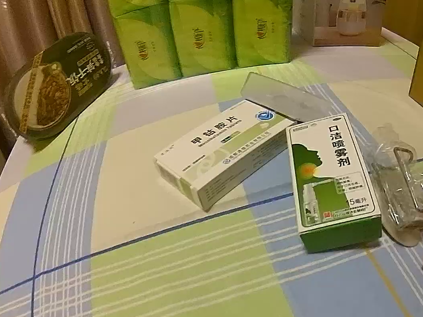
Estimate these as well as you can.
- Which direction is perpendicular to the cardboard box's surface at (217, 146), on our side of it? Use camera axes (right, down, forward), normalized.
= (-0.23, -0.73, -0.64)
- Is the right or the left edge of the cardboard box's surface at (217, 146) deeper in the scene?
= Left
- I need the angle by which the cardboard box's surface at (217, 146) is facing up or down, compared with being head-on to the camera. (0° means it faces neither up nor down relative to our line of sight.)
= 51° up
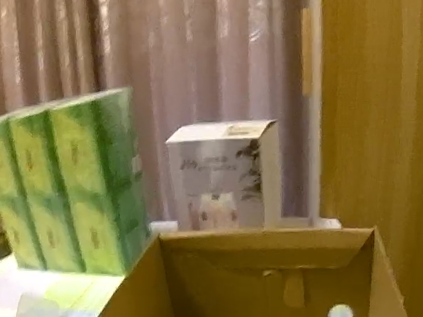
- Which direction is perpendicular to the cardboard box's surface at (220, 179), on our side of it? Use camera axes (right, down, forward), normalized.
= (-0.32, 0.23, -0.92)
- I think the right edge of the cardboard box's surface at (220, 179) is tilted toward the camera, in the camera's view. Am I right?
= Yes
